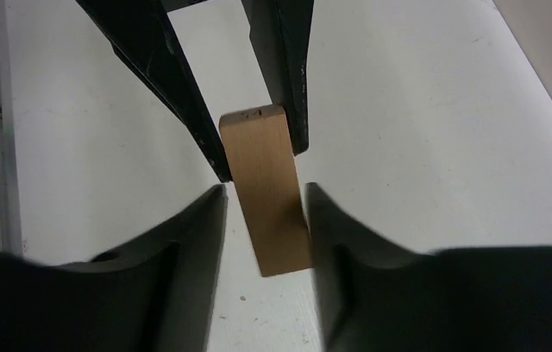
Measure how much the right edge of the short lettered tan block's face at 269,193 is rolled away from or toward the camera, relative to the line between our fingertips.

away by 10 degrees

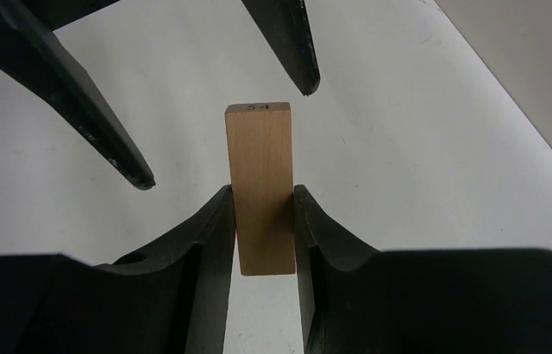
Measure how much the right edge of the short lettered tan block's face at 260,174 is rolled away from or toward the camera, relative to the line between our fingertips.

away by 3 degrees

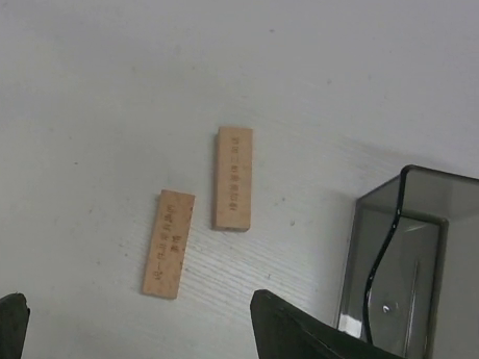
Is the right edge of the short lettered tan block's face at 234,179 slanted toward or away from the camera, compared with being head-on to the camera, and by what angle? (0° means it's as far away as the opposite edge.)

away by 11 degrees

